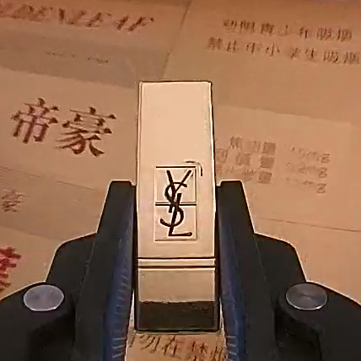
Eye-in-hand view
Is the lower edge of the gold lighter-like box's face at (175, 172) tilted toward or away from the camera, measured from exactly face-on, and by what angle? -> Toward by 21°.
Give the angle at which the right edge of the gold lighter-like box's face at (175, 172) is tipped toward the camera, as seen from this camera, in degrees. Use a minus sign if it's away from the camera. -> 1
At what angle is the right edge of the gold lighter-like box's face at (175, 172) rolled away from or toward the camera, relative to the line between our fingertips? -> Toward by 1°.
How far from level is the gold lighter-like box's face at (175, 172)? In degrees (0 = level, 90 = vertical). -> 9°.
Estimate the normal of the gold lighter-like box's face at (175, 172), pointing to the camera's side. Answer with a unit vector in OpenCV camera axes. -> x=-0.01, y=-0.34, z=-0.94
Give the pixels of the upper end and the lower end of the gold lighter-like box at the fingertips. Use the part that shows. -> (171, 81) and (178, 332)
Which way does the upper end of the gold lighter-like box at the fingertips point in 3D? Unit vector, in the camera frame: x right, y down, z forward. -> x=-0.03, y=-0.95, z=0.30
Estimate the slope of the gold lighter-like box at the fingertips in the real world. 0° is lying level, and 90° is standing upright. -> 9°.
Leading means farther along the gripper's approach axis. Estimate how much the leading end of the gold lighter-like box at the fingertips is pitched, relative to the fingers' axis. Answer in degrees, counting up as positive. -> 44
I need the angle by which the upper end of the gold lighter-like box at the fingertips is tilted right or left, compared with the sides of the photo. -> Left by 2°.
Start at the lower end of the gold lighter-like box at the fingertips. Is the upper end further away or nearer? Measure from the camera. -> Further away.
